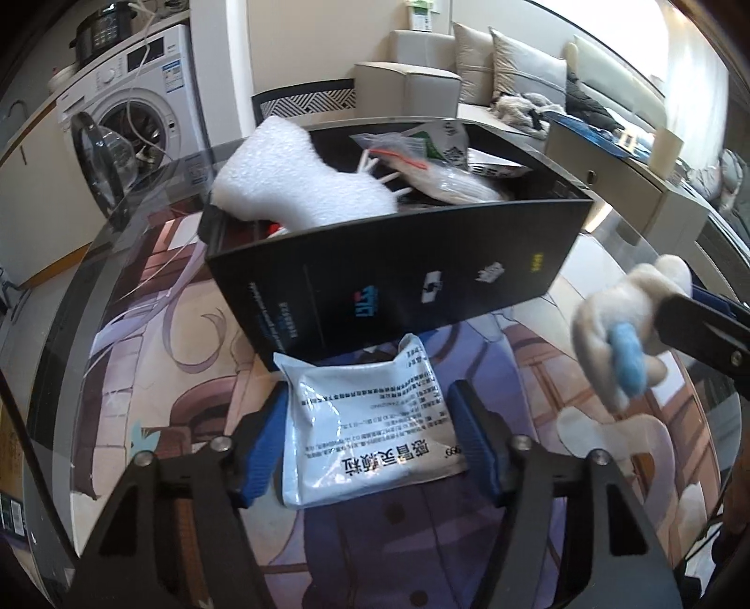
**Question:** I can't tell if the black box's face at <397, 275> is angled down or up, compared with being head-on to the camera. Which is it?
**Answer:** Down.

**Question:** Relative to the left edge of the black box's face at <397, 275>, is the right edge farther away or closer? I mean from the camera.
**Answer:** Farther away.

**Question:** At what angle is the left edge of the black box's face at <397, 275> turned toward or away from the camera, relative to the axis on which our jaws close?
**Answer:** Toward by 18 deg.

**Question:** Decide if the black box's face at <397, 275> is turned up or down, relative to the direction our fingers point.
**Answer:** Down.

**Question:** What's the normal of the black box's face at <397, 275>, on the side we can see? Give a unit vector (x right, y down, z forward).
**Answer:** [0.31, 0.72, -0.62]

